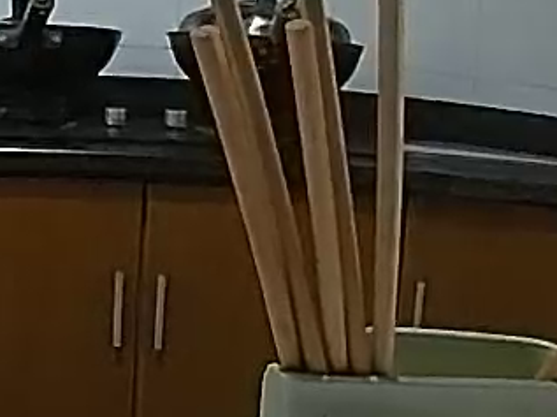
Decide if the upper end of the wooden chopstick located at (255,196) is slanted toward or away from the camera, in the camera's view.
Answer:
Toward
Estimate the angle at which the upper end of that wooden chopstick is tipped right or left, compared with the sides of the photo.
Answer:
15° left
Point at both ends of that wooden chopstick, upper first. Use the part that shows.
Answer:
(208,25) and (298,368)
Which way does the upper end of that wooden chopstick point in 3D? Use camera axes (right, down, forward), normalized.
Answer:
[-0.19, -0.83, -0.53]
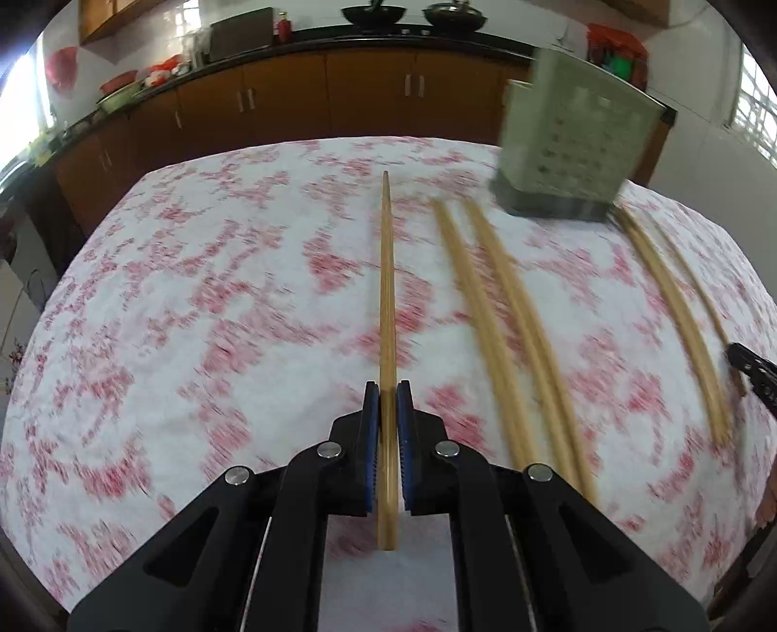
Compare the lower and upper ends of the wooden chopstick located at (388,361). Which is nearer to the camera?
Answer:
Lower
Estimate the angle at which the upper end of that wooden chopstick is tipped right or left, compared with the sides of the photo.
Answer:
1° left
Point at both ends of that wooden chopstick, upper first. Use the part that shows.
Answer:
(386,171) and (390,550)
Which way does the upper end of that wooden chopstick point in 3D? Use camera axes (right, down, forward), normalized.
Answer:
[-0.01, -0.79, 0.61]
